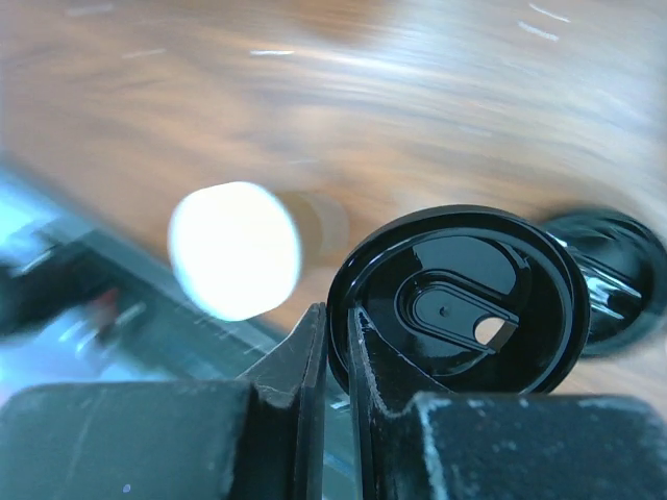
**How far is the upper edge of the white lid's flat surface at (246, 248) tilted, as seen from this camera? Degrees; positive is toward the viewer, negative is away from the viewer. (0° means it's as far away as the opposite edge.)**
15

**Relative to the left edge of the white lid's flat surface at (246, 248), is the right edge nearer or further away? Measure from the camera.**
nearer

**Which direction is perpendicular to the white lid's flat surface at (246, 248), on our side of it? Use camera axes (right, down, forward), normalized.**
x=-0.47, y=0.20, z=-0.86

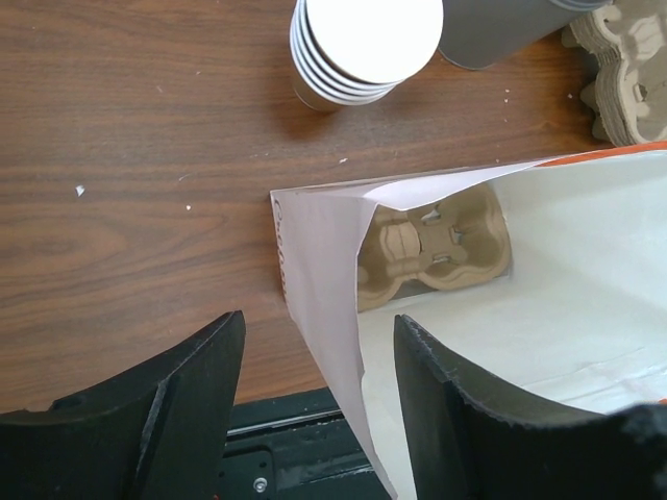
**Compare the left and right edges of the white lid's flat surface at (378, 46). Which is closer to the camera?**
left

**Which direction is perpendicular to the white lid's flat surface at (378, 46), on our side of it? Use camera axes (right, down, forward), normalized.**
x=0.24, y=0.14, z=-0.96

